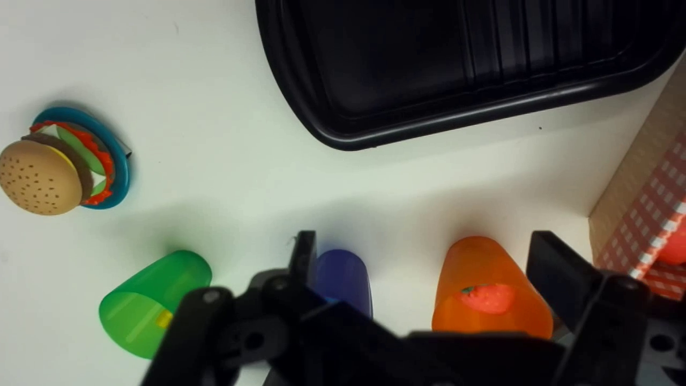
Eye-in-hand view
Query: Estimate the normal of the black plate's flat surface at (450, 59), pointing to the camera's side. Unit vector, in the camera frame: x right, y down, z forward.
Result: [-0.18, 0.44, -0.88]
